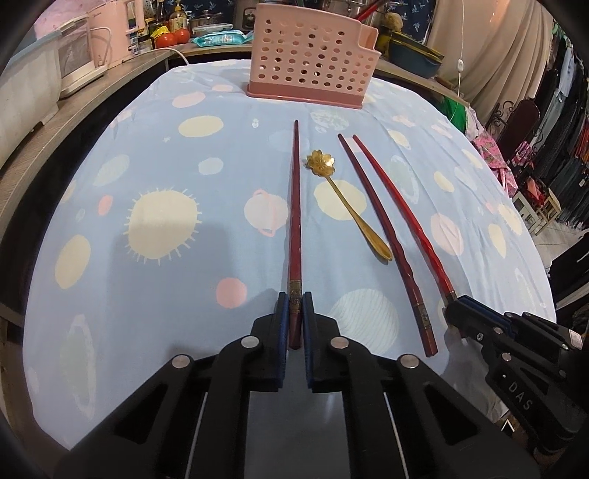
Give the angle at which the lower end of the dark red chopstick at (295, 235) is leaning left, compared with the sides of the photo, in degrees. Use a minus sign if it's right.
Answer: 0
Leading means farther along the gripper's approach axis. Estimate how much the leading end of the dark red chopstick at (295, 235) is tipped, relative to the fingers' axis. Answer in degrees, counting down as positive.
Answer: -41
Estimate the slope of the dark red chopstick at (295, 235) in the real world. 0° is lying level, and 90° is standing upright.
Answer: 2 degrees
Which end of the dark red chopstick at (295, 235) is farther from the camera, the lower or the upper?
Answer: Upper
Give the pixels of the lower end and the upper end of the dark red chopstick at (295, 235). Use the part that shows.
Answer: (294, 349) and (295, 120)
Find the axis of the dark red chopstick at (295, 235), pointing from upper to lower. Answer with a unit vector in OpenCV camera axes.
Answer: [-0.01, 0.83, -0.56]
